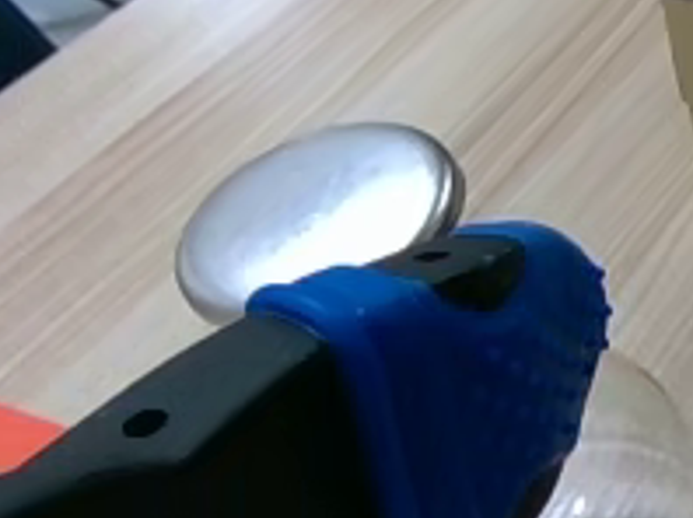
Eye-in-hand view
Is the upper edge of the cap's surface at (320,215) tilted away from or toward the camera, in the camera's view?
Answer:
away from the camera
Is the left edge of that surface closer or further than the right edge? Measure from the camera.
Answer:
further
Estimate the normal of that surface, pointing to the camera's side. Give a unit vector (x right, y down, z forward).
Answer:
x=-0.38, y=-0.68, z=-0.62
